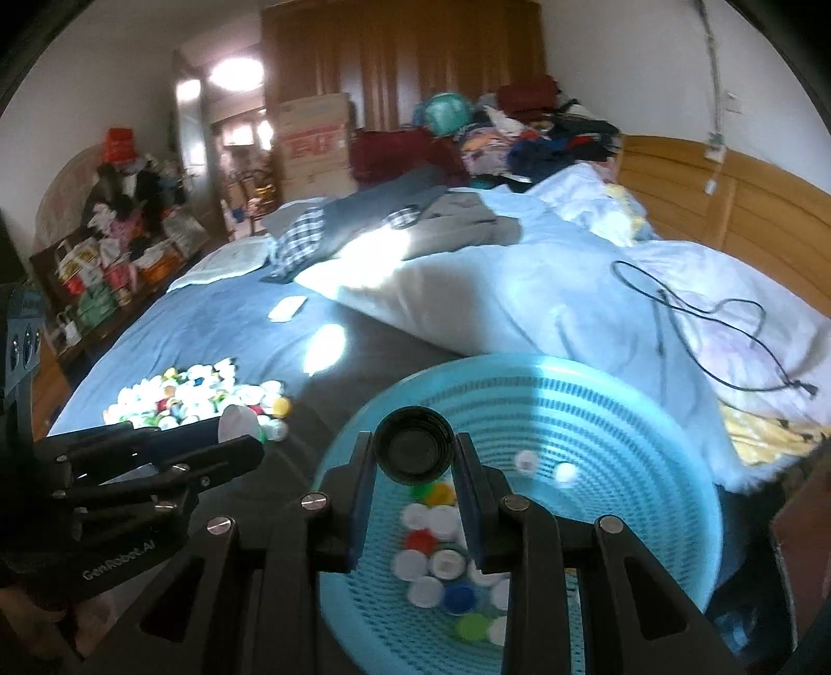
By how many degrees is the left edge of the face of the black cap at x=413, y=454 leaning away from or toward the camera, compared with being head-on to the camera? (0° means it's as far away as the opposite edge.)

away from the camera by 8 degrees

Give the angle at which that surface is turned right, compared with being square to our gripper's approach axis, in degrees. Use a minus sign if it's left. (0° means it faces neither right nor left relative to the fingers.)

-10

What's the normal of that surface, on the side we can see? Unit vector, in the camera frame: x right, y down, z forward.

[-0.13, -0.39, -0.91]

